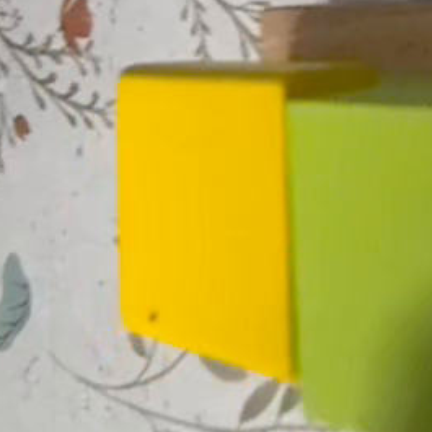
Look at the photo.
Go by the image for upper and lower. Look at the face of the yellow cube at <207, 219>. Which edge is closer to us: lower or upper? upper
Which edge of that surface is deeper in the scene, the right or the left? left
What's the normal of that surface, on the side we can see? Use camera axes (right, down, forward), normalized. [-0.77, 0.15, -0.62]
